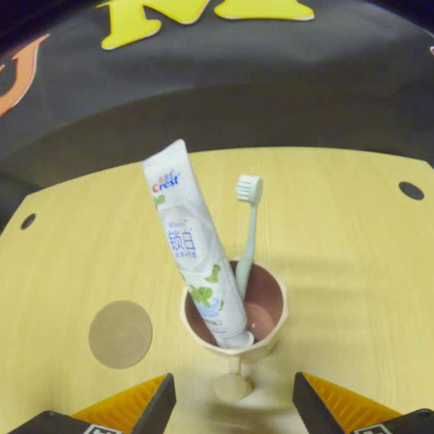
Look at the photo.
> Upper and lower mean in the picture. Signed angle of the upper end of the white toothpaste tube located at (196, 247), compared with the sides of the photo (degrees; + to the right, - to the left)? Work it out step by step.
Ends: upper (159, 145); lower (237, 349)
Result: -21
